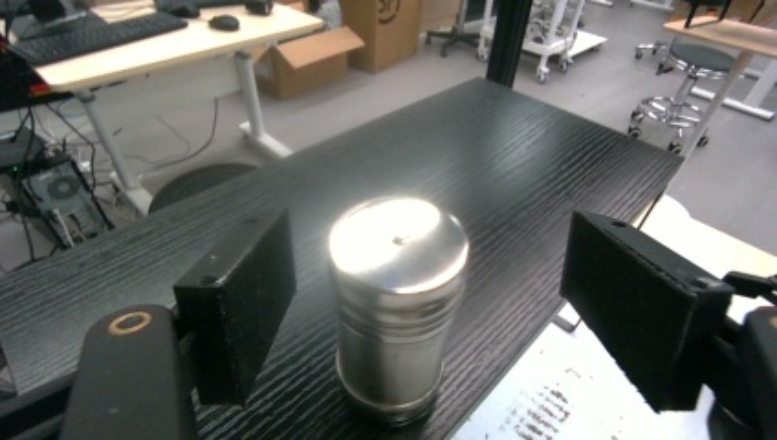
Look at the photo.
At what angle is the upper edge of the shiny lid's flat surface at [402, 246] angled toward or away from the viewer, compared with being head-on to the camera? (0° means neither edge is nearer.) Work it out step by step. Normal (right, down, forward): x=0.03, y=-0.70, z=-0.71
Result: Away by 41 degrees
